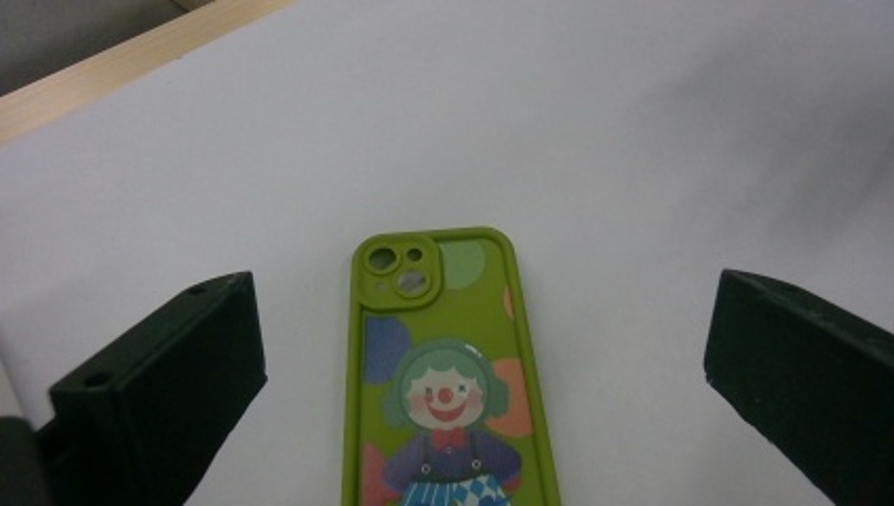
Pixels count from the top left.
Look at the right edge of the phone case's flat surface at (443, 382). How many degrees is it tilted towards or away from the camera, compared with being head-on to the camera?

Towards by 2°.

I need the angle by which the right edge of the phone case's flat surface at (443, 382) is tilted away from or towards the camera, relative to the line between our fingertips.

Towards by 2°.

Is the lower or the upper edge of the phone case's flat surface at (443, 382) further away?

Upper.

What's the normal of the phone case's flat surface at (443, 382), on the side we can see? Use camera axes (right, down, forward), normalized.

[-0.03, -0.56, -0.83]

